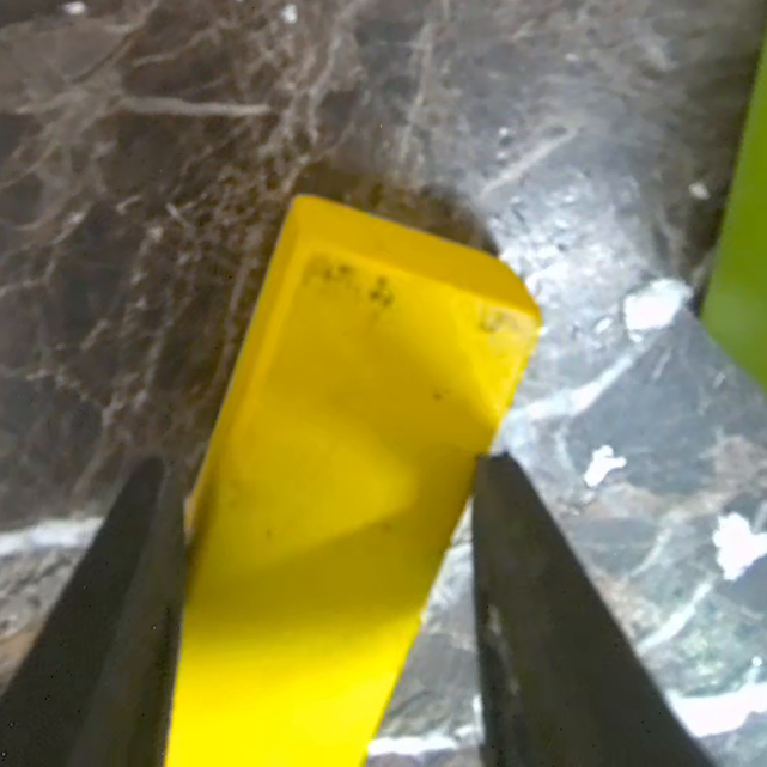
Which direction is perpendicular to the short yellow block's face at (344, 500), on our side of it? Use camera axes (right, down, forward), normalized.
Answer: x=0.15, y=0.53, z=-0.84
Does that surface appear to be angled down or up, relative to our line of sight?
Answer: Down
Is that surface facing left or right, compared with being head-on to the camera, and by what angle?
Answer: 7 degrees right
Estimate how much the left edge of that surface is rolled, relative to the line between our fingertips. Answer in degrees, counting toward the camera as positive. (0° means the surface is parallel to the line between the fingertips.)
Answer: 5
